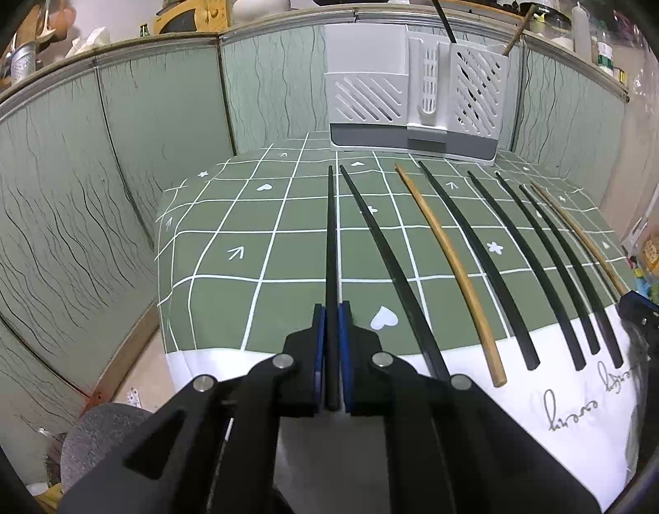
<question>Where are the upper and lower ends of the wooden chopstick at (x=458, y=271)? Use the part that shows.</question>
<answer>(x=397, y=162) and (x=502, y=385)</answer>
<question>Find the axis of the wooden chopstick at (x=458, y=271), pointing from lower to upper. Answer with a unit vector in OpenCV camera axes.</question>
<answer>x=-0.03, y=-0.70, z=0.72</answer>
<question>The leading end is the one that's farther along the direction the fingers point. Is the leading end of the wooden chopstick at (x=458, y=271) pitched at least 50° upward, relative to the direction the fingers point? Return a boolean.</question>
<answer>False</answer>
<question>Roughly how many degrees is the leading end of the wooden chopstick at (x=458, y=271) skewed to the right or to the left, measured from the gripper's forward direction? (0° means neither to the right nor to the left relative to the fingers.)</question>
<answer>2° left.</answer>
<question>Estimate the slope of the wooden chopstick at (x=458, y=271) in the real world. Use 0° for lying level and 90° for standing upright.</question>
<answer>1°.</answer>
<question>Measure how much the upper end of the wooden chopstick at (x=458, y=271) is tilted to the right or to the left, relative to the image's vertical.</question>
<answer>25° left.</answer>
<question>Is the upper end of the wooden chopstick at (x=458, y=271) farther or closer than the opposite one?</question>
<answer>Farther.</answer>
